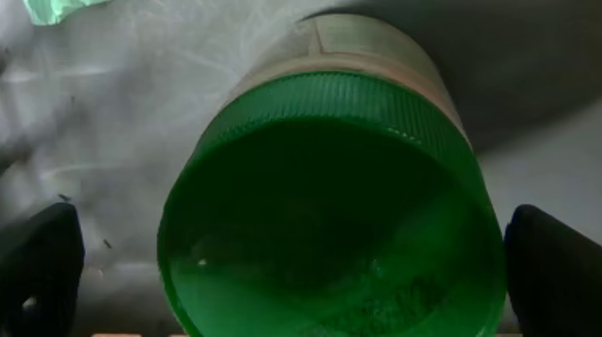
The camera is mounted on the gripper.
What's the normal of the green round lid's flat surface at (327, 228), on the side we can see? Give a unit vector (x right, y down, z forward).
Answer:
(-0.10, 0.46, -0.88)
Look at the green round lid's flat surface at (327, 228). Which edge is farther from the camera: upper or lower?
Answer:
Lower.
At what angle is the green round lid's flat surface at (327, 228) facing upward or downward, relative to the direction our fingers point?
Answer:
Up by 11 deg.
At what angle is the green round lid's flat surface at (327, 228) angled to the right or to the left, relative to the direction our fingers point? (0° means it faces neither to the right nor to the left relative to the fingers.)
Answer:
Left by 7 deg.
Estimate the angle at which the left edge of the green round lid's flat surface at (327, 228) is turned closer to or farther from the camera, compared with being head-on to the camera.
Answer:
Farther by 4 deg.
